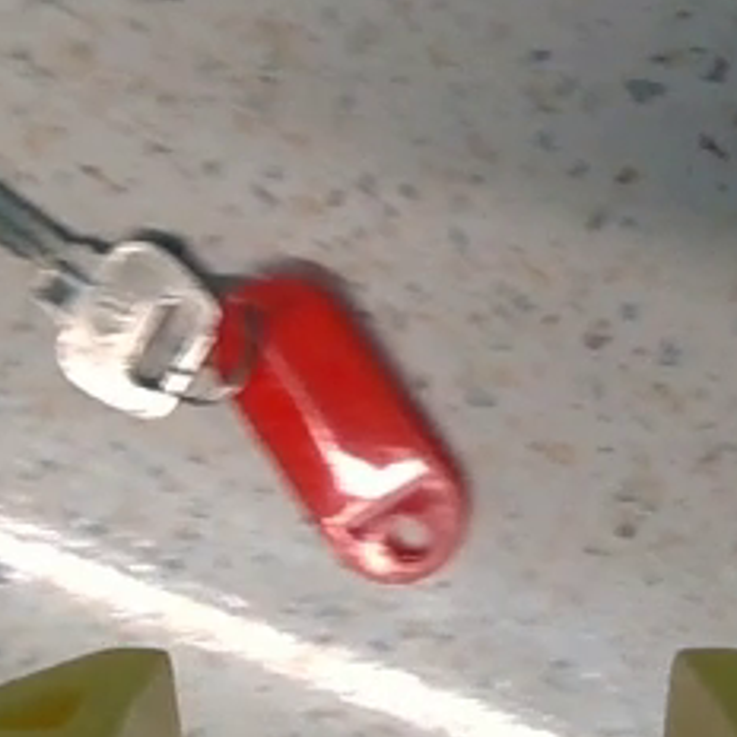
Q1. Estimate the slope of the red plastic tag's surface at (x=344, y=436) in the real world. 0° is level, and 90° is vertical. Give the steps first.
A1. Normal (right, down, forward): x=-0.21, y=0.16, z=-0.96
Up: x=-0.25, y=0.19, z=-0.95
Result: 3 deg

